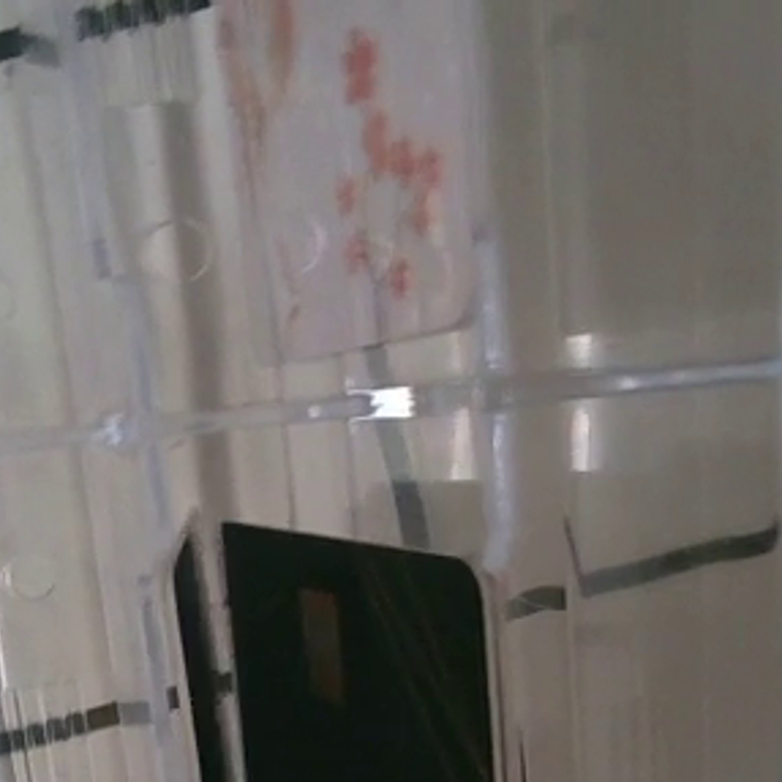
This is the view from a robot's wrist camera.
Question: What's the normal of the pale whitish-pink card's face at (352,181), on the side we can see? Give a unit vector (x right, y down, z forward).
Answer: [0.21, -0.02, -0.98]

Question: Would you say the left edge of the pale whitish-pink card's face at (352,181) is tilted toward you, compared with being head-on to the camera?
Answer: yes

